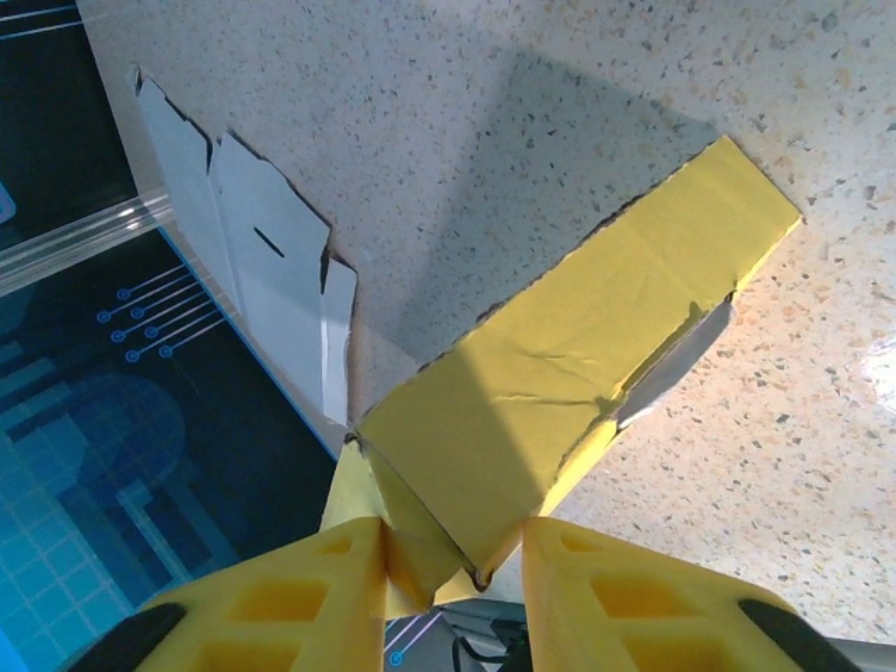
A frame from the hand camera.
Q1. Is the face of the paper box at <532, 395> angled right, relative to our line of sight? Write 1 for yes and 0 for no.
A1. 1

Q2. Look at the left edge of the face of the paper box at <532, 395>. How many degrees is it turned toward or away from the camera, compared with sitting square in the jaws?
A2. toward by 19°

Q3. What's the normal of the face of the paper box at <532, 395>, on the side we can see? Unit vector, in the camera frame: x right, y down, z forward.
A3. [0.30, -0.38, -0.88]

